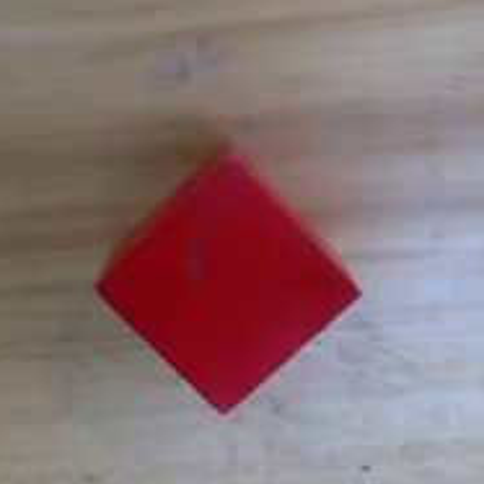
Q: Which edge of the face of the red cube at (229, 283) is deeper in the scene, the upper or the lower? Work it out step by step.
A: Normal (right, down, forward): [0.01, 0.17, -0.99]
Result: Lower.
